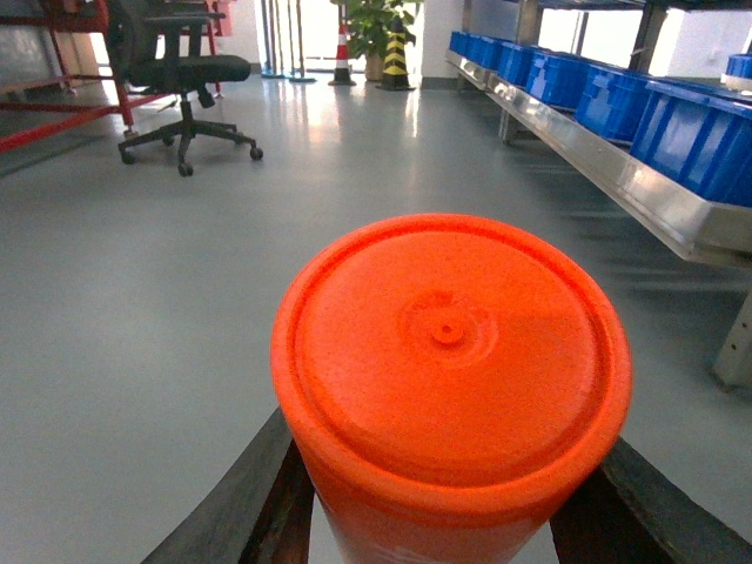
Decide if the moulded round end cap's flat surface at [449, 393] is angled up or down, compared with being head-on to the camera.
up
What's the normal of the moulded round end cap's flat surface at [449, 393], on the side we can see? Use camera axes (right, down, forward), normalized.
[0.01, -0.41, -0.91]
